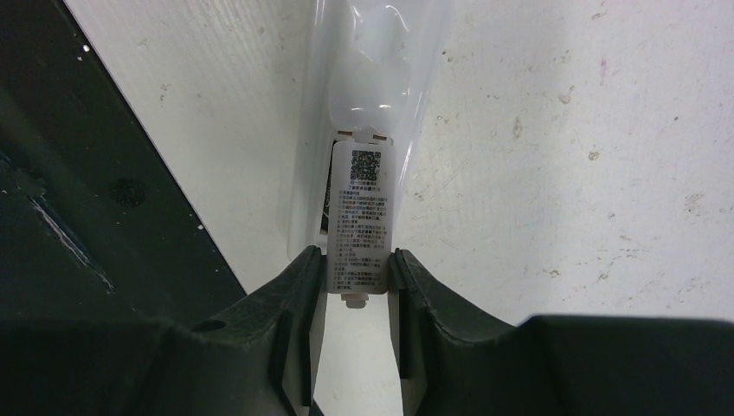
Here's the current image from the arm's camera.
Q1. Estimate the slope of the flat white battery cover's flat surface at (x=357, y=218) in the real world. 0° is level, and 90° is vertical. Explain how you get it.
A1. Normal (right, down, forward): (0.15, 0.06, -0.99)
Up: (0.09, 0.55, -0.83)
Result: 30°.

